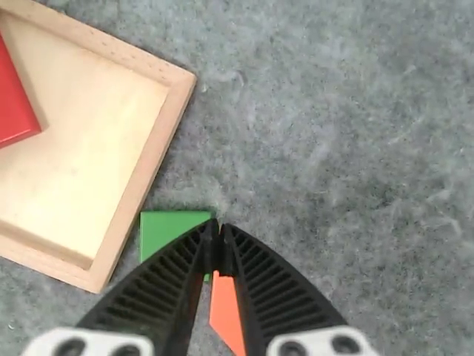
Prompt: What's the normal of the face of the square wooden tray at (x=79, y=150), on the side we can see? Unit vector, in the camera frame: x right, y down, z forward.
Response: x=0.02, y=0.02, z=-1.00

